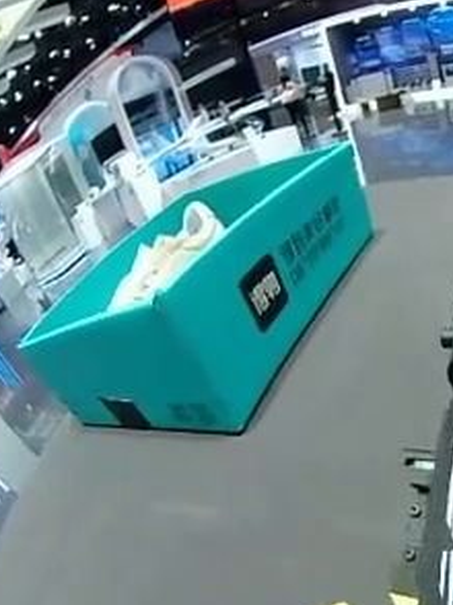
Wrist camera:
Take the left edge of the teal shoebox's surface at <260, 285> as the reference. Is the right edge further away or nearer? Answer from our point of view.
further away

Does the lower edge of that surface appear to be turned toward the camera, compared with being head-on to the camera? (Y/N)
Y

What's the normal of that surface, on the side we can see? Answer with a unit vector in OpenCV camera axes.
[0.72, -0.08, -0.69]

